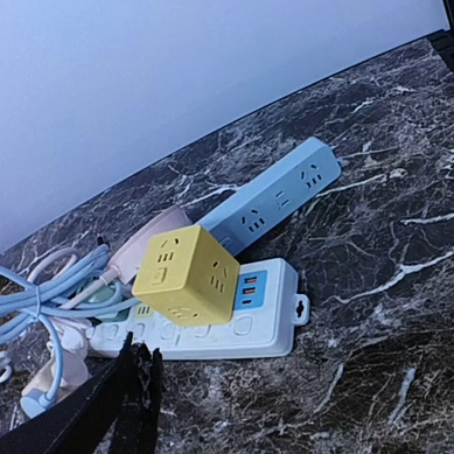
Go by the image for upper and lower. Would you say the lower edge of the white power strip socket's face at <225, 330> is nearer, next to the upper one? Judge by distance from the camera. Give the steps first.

Normal (right, down, forward): (-0.56, -0.55, -0.61)
Result: Yes.

